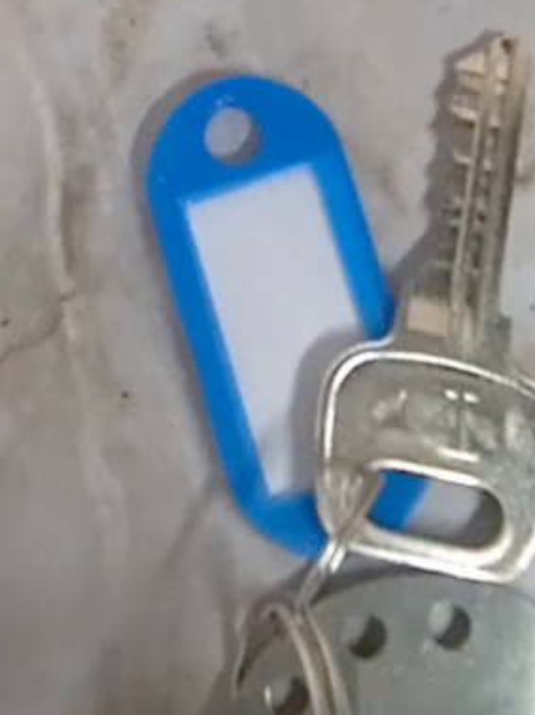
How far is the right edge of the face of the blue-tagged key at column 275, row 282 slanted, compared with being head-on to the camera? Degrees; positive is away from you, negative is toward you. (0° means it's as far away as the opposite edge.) 3
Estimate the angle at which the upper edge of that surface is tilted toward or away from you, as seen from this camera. Away by 6 degrees.
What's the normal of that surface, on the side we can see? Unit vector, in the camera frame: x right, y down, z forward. [0.04, -0.05, -1.00]
